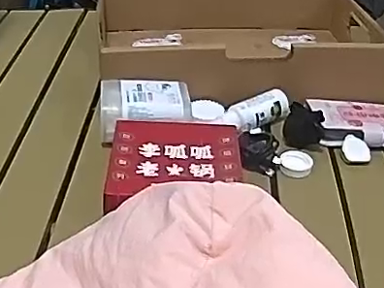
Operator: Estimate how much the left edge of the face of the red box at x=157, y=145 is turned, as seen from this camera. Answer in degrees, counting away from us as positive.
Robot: -3
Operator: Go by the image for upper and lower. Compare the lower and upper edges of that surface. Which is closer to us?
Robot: the lower edge
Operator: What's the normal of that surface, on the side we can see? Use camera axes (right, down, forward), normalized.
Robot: x=0.06, y=-0.81, z=-0.58
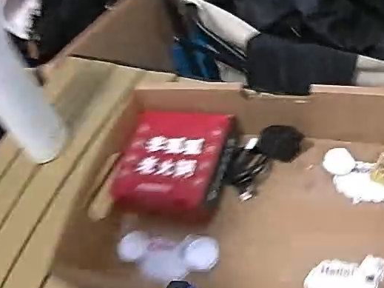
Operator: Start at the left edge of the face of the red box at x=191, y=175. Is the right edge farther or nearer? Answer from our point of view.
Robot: nearer
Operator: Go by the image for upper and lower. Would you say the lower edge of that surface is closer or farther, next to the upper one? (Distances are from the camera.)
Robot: closer
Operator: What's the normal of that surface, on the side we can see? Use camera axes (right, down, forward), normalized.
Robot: x=-0.33, y=-0.59, z=-0.74
